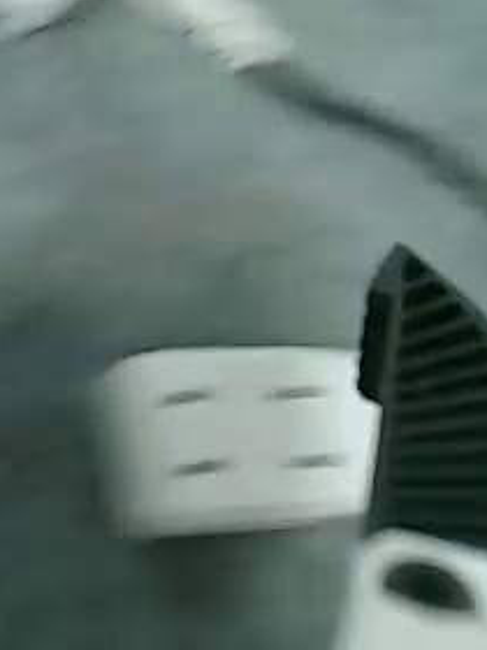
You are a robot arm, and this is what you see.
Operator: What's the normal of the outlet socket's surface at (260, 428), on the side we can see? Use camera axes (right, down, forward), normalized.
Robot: [0.42, -0.33, -0.84]
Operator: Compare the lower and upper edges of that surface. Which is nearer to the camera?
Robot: Lower.
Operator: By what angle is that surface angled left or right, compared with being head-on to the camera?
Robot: Right by 27°.
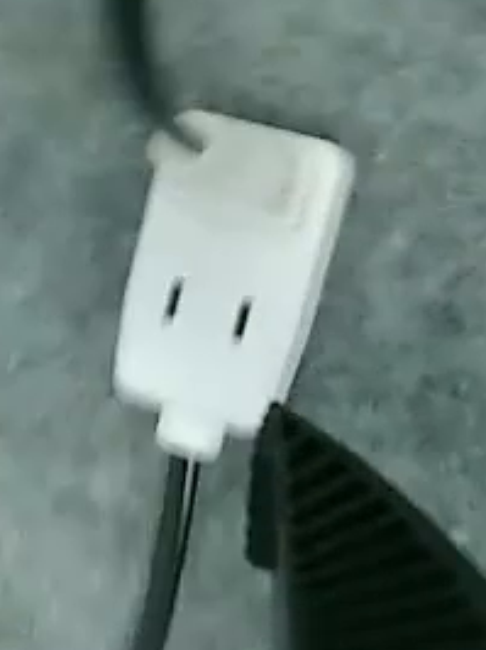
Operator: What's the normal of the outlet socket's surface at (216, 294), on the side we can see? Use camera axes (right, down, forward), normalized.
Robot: [-0.25, -0.02, -0.97]
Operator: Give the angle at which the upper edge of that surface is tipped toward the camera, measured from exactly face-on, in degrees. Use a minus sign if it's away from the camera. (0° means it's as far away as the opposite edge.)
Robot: -3
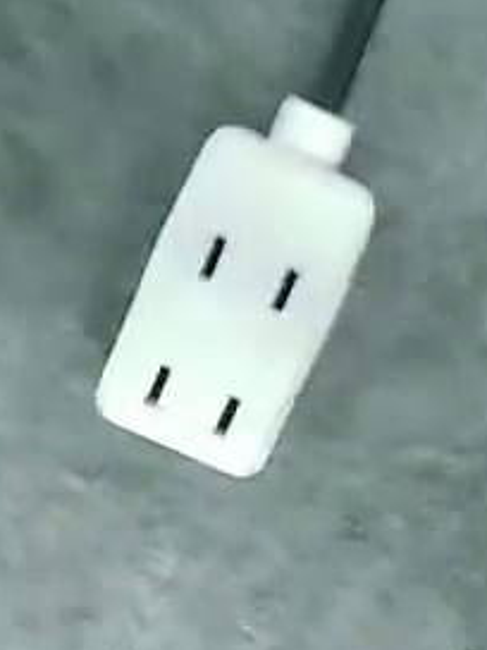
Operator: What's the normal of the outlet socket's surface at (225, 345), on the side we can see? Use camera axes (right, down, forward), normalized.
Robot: [-0.09, 0.12, -0.99]
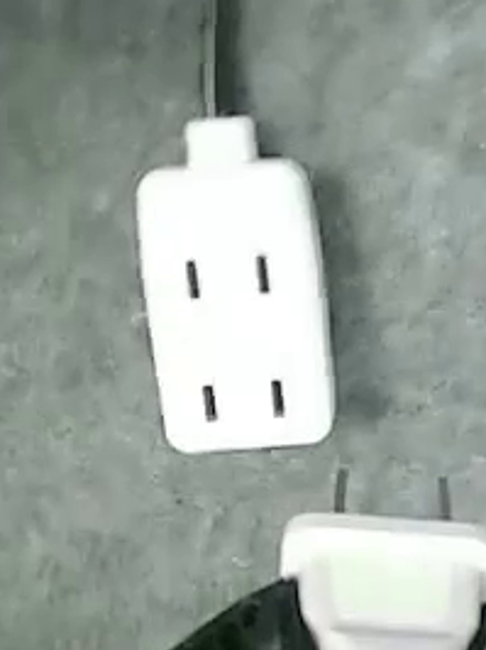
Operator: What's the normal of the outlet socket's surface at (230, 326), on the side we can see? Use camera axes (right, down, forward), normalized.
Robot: [-0.12, 0.19, -0.97]
